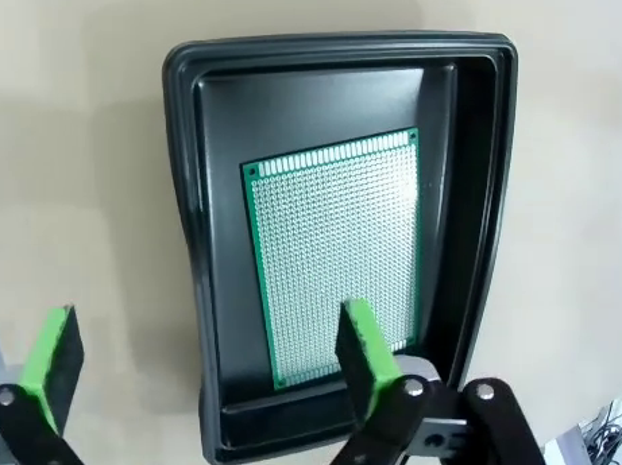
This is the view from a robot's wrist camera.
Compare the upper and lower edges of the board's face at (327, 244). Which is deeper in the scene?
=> the lower edge
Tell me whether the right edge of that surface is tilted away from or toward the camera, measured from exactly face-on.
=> away from the camera
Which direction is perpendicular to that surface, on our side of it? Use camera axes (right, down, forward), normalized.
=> (0.36, 0.40, -0.84)
